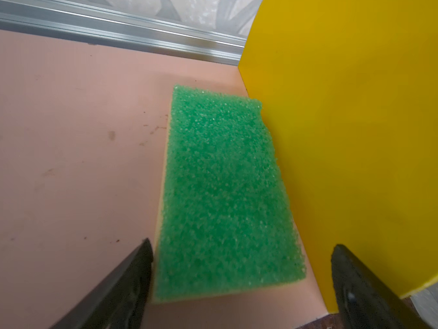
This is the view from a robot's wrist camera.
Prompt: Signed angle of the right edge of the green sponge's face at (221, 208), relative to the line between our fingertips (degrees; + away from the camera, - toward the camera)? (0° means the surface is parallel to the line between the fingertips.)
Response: 19

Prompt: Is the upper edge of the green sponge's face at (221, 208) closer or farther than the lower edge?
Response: farther

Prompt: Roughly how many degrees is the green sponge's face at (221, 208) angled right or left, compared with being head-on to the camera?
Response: right by 17°

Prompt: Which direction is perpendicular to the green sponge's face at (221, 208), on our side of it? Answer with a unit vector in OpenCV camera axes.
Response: x=0.26, y=-0.52, z=-0.81

